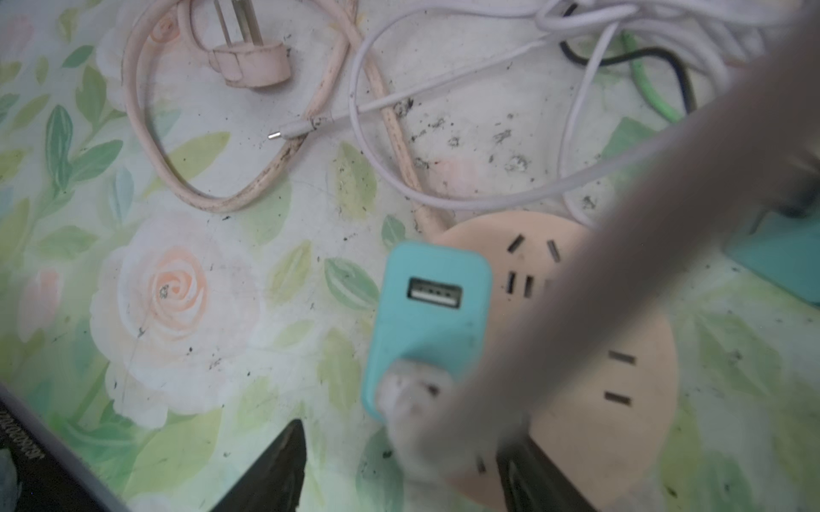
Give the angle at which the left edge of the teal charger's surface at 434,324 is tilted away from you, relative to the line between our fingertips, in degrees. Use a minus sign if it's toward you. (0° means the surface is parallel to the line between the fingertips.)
7
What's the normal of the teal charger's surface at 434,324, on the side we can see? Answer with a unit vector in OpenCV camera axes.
(-0.08, -0.22, -0.97)
